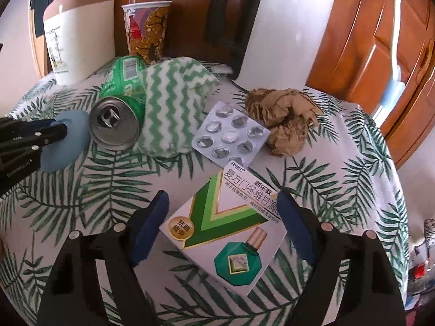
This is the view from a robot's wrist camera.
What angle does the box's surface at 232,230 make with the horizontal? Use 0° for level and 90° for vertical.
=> 4 degrees.
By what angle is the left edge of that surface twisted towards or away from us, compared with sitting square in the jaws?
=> 9 degrees towards.
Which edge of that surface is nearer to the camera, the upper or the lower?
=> Lower.
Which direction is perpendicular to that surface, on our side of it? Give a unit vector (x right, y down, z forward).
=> (0.14, -0.52, -0.84)
